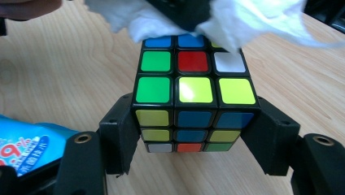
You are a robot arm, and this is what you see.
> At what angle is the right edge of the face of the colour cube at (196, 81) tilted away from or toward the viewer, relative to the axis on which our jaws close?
1 degree away from the viewer
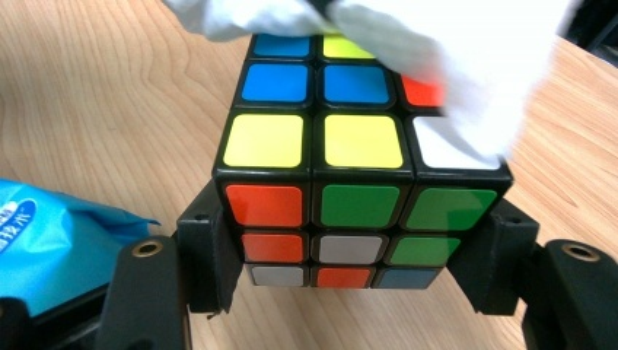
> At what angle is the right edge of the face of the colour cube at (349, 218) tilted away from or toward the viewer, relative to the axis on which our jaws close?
0 degrees
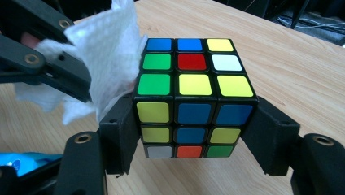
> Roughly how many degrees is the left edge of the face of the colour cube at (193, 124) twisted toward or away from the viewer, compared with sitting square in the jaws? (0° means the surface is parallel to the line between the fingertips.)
1 degree toward the viewer
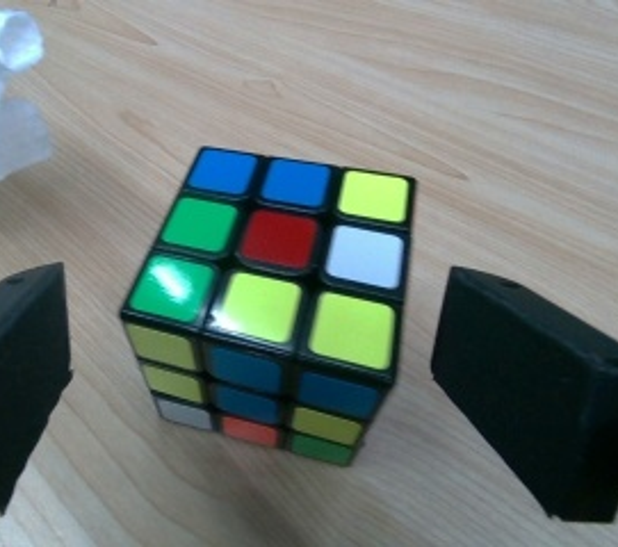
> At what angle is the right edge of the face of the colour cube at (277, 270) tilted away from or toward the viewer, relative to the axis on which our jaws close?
6 degrees toward the viewer
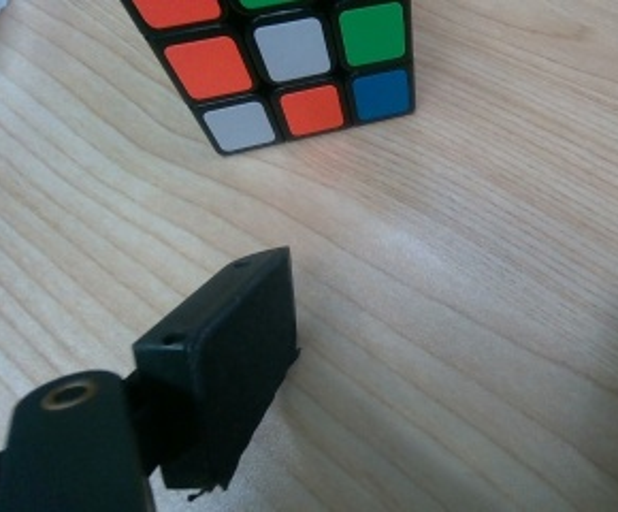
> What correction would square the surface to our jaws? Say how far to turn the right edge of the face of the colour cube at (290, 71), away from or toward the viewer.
turn it 16 degrees toward the viewer
